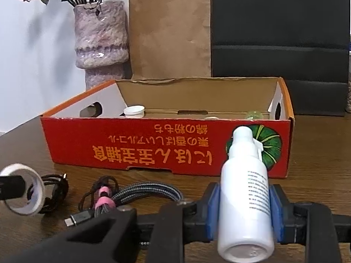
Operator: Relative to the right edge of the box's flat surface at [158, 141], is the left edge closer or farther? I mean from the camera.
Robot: farther
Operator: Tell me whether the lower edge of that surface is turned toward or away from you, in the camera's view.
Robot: away from me
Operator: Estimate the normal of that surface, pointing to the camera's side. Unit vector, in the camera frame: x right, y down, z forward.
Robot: [-0.28, 0.43, -0.86]
